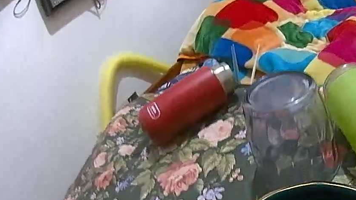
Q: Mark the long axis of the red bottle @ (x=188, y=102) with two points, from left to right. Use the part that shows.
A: (x=146, y=134) and (x=233, y=73)
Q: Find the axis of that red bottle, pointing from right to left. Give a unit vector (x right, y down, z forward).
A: x=-0.83, y=0.56, z=-0.05
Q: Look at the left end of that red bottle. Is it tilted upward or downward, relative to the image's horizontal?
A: down
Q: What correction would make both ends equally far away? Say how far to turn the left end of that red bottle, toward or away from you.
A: turn it away from me by 4°
